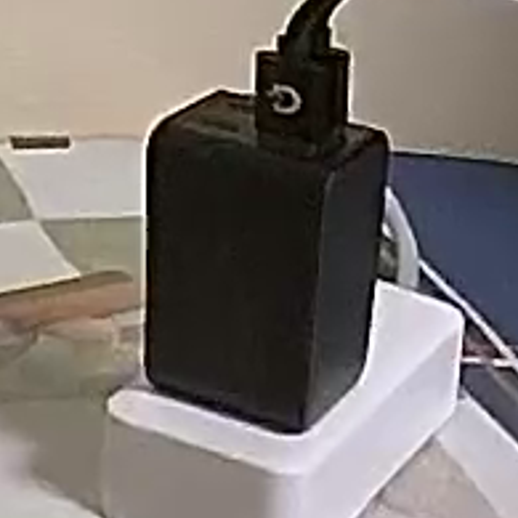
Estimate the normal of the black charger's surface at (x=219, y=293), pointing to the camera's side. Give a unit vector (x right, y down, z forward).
[-0.35, 0.34, -0.87]
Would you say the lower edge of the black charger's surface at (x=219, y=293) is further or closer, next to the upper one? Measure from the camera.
Further.
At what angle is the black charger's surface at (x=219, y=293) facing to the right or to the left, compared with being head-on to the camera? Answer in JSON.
{"direction": "left", "degrees": 23}
